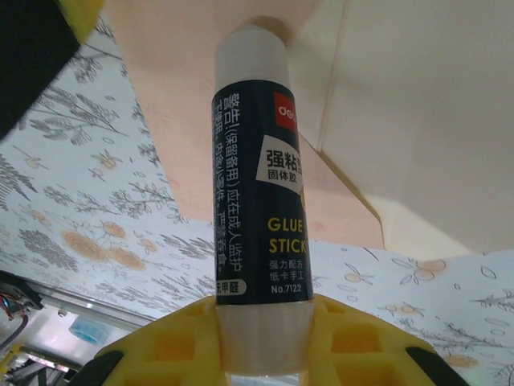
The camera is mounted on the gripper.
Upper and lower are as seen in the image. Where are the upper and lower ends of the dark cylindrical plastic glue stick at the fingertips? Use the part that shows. (247, 26) and (273, 374)
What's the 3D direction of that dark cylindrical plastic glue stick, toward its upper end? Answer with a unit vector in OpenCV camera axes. (-0.07, -0.98, 0.20)
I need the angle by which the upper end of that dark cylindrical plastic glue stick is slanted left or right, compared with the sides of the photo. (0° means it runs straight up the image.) Left by 4 degrees.
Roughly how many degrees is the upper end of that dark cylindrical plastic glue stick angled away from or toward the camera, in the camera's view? Away from the camera by 14 degrees.
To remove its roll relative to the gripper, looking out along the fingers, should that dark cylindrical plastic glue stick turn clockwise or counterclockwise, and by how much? Turn it clockwise by 4 degrees.
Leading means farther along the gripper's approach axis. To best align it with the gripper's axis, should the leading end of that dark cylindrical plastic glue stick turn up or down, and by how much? Turn it down by 53 degrees.
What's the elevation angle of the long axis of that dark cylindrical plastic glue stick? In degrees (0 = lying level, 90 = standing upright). 50 degrees.
